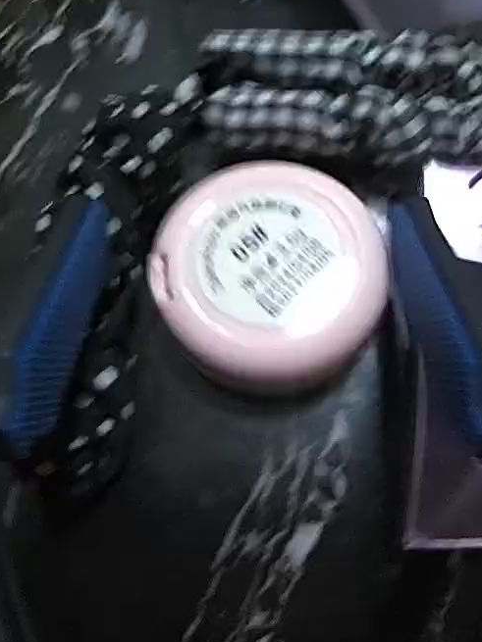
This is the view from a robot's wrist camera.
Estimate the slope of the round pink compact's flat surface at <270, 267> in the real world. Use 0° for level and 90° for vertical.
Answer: 3°
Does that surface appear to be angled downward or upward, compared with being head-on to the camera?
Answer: upward
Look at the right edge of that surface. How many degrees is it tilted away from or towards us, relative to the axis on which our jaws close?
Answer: 0°
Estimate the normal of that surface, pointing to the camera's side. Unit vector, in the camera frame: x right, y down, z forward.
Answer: [-0.02, -0.27, -0.96]
